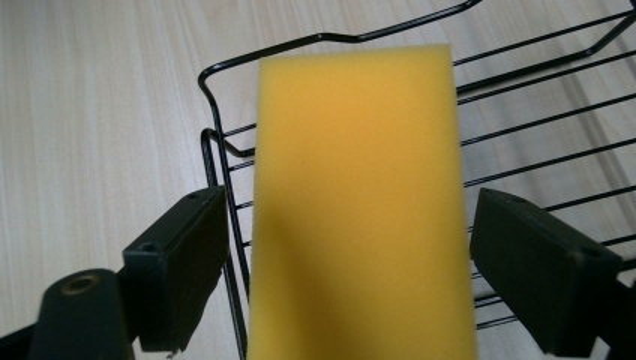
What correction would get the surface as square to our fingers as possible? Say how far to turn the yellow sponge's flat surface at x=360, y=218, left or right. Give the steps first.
Normal (right, down, forward): (-0.12, -0.22, -0.97)
Fingers: (-0.01, -0.29, 0.96)
Result: Turn it 9 degrees right.

